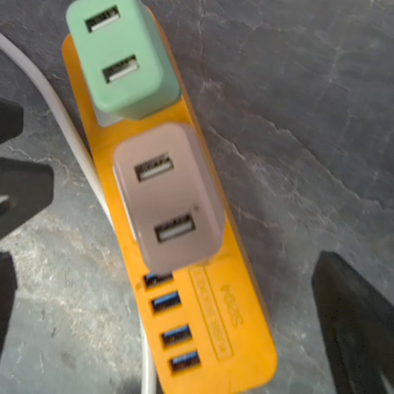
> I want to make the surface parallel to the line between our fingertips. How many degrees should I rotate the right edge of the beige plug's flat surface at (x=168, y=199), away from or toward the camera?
turn it away from the camera by 7°
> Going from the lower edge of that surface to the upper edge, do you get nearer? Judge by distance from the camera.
yes
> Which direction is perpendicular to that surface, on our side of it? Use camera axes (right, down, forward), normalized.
[-0.02, 0.17, -0.98]
